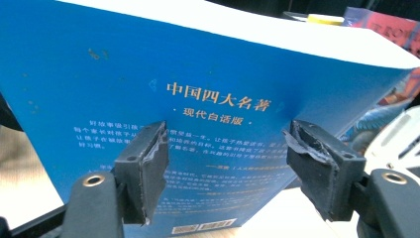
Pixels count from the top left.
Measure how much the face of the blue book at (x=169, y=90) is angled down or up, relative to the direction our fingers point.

24° down.

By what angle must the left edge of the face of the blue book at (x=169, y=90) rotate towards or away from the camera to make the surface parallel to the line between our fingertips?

Turn it 3° away from the camera.

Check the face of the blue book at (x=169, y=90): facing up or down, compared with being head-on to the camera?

Down.

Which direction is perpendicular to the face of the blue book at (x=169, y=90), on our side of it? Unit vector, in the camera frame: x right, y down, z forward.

(0.05, 0.67, -0.74)

